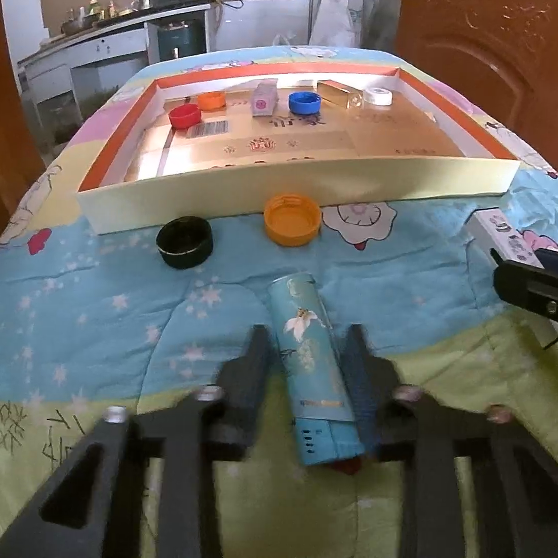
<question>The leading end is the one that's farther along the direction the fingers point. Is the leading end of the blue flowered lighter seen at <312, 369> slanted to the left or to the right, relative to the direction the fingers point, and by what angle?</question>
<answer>To the left by 12 degrees</answer>
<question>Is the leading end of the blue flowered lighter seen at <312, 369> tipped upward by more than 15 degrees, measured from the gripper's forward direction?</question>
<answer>Yes</answer>
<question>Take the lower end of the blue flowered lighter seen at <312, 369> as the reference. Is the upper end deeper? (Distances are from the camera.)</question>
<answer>Yes</answer>
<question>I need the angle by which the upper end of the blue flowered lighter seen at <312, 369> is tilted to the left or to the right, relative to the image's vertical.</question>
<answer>To the left by 12 degrees</answer>
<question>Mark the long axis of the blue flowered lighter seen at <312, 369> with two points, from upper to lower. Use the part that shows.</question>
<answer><292, 273> and <333, 463></answer>
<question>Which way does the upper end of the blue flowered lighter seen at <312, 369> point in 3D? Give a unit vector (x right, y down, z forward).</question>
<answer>(-0.12, -0.77, 0.62)</answer>
